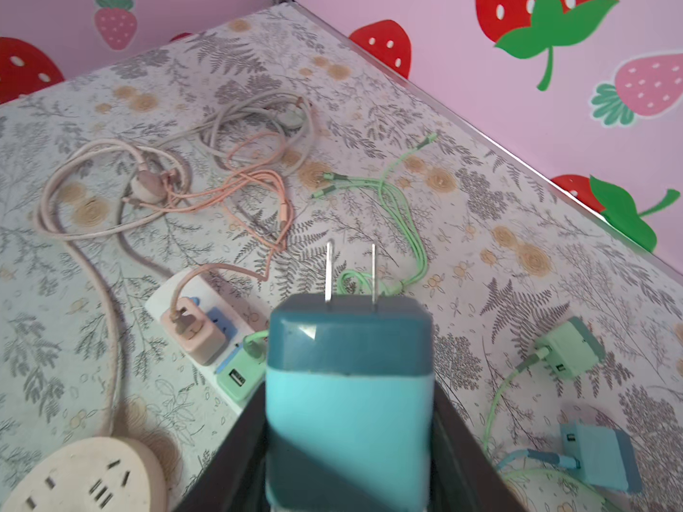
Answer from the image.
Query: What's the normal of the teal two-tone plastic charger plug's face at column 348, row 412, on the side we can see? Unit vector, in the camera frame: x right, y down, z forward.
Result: x=-0.06, y=0.09, z=-0.99
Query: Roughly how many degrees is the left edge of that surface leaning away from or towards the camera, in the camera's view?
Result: 3 degrees away from the camera
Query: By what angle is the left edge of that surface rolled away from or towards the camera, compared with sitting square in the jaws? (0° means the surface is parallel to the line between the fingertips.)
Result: 3 degrees away from the camera
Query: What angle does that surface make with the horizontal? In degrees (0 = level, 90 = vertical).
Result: 34 degrees
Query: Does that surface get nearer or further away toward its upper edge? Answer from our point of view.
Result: nearer
